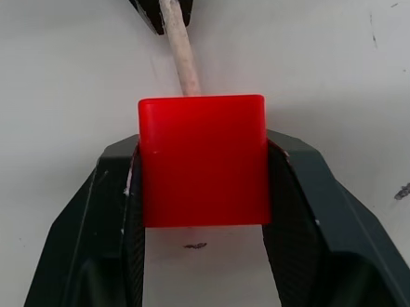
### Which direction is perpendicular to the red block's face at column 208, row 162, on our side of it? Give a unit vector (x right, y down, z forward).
[0.03, 0.01, -1.00]

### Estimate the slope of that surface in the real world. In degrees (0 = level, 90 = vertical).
6°

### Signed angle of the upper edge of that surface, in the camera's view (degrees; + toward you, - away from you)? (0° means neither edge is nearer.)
2

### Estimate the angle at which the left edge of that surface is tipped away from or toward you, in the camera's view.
2° toward

